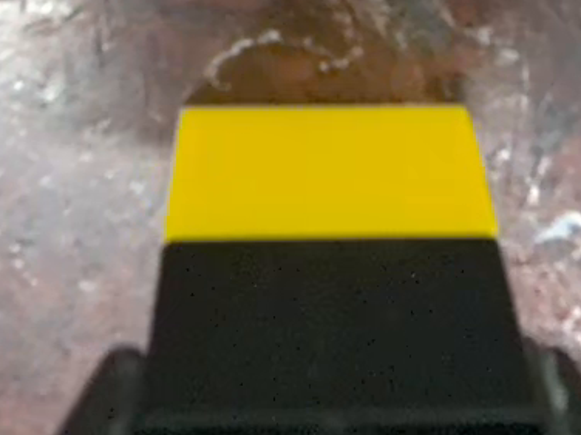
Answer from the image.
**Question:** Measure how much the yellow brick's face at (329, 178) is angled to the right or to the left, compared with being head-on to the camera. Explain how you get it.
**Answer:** Normal (right, down, forward): x=-0.01, y=-0.75, z=-0.67
Result: right by 1 deg

